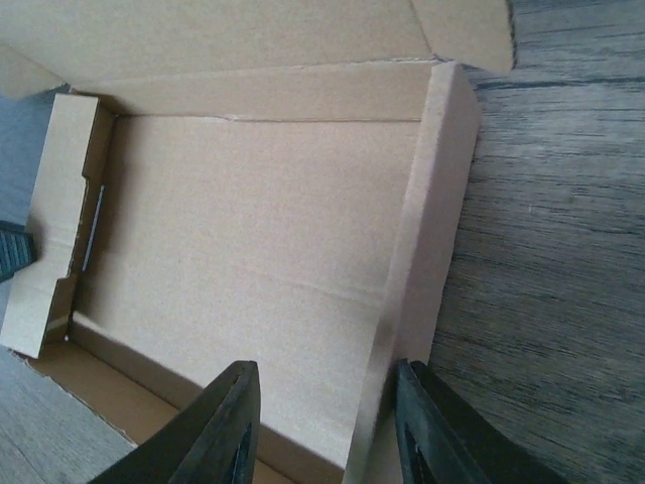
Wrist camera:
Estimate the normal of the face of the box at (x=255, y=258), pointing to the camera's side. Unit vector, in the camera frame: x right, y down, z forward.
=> x=-0.51, y=-0.12, z=-0.86
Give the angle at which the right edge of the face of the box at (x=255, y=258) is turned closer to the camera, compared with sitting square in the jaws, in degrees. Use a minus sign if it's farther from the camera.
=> 30
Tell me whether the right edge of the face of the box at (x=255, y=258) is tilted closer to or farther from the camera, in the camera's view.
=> closer
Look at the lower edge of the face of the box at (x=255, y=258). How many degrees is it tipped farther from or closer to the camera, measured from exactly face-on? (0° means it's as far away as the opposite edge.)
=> 6 deg closer
